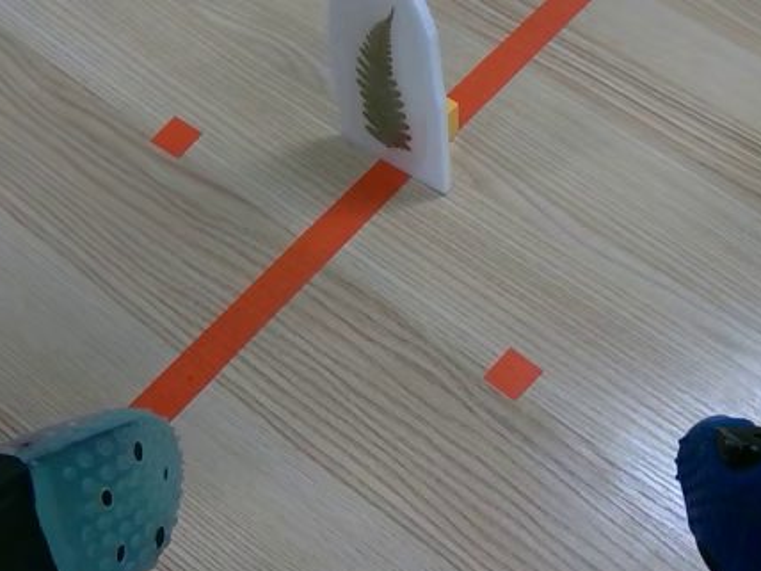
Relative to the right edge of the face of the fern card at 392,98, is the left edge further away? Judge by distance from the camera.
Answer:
yes
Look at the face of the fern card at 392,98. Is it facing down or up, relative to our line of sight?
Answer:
down
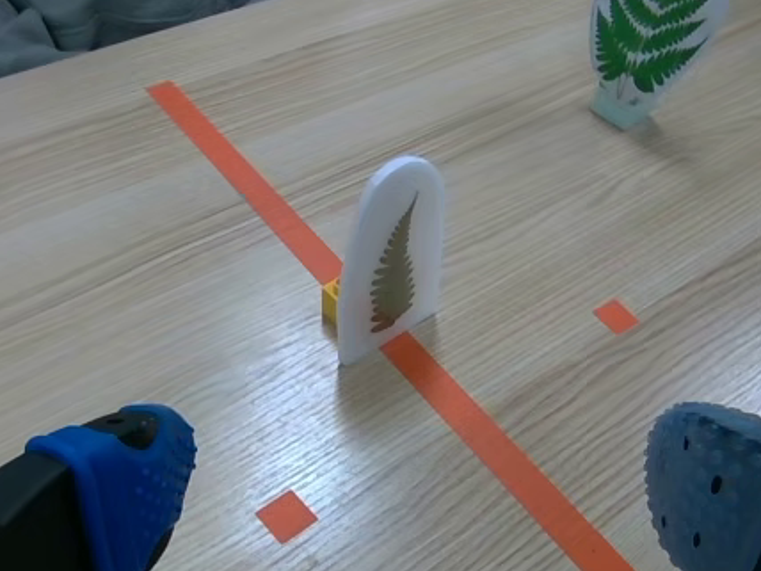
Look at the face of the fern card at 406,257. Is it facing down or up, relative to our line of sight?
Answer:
down
